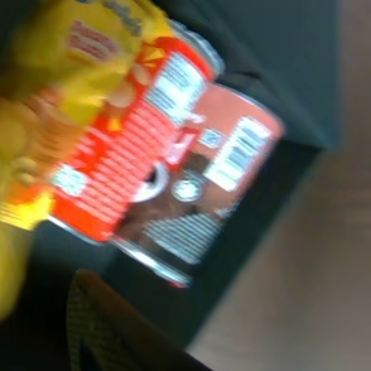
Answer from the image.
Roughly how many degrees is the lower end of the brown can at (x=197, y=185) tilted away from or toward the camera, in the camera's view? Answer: Toward the camera by 6°.
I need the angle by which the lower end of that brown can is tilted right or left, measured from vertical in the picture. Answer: Left by 31°.
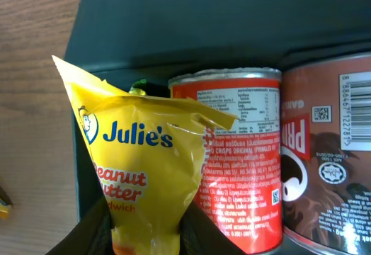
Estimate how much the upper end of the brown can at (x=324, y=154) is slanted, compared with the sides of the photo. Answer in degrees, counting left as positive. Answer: -2
